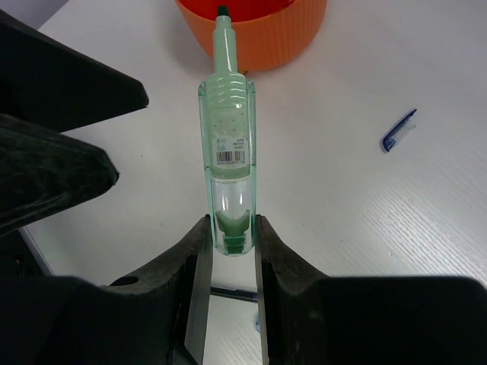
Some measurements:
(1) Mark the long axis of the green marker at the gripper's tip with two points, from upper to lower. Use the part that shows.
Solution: column 221, row 6 and column 236, row 255
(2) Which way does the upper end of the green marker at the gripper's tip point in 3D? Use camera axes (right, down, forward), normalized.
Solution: [-0.06, -1.00, -0.05]
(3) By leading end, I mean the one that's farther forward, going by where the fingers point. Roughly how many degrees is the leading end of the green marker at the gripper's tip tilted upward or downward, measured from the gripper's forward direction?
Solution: Up by 43 degrees.
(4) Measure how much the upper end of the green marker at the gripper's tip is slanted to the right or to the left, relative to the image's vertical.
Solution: Left by 3 degrees.
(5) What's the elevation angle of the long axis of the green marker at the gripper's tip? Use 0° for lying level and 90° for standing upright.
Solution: 15 degrees.
